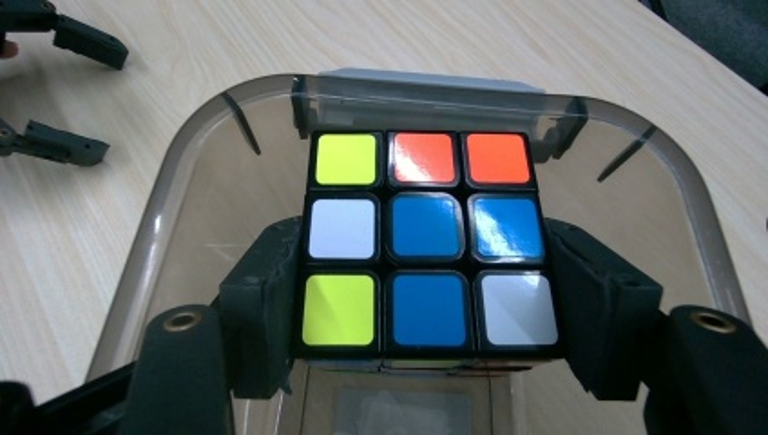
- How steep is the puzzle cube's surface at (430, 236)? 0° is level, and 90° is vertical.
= 2 degrees
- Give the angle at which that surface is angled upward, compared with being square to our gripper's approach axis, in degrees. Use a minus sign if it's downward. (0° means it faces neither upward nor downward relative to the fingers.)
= 42
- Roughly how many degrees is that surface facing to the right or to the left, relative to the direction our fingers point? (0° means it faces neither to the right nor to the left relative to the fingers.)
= 0 degrees
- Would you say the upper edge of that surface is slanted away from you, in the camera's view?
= Yes
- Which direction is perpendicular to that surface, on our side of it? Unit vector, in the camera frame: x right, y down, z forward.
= [0.01, -0.41, -0.91]
